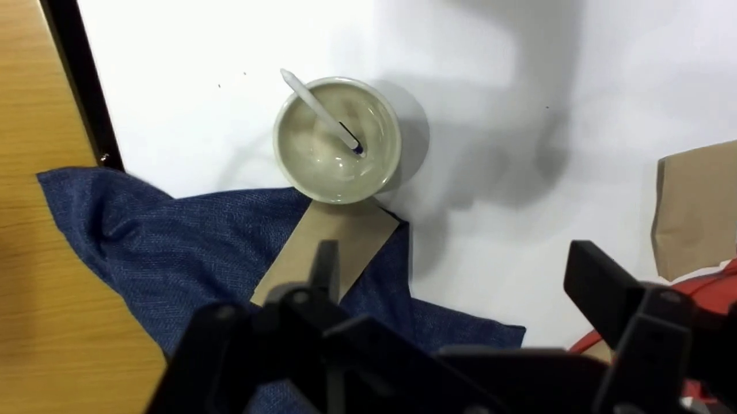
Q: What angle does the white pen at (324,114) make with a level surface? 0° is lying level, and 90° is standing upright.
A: 31°
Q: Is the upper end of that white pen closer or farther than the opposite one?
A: Closer
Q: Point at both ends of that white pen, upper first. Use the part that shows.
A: (280,69) and (365,156)
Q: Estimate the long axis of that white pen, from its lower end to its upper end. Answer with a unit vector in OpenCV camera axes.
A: [-0.51, -0.44, -0.75]
